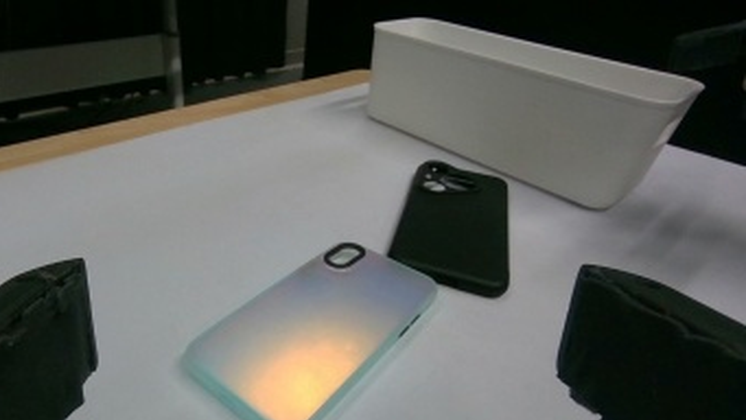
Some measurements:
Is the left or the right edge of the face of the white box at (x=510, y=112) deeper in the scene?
The left edge
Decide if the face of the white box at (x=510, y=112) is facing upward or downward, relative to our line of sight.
Downward
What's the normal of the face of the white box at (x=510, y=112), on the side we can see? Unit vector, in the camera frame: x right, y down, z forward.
(-0.64, 0.34, -0.69)
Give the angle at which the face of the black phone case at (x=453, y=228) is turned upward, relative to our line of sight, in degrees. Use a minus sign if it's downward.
59
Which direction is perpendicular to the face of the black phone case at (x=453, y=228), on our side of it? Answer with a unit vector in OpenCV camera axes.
(0.16, -0.85, -0.51)
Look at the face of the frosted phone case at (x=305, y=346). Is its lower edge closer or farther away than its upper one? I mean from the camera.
Closer
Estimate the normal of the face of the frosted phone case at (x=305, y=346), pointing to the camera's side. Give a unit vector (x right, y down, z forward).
(0.12, -0.85, -0.52)
